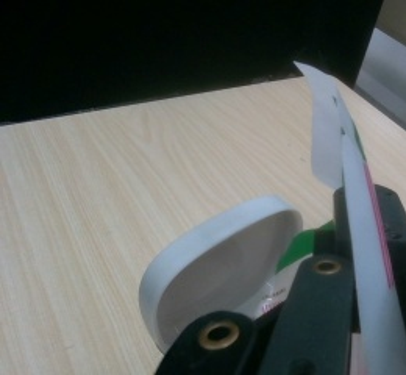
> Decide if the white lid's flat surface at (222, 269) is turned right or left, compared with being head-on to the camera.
Right.
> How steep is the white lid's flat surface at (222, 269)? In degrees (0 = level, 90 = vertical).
87 degrees.
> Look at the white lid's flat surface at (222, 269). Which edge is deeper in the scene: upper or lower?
Lower.
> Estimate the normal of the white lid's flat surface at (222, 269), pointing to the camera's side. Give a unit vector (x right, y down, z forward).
(0.54, 0.64, -0.55)
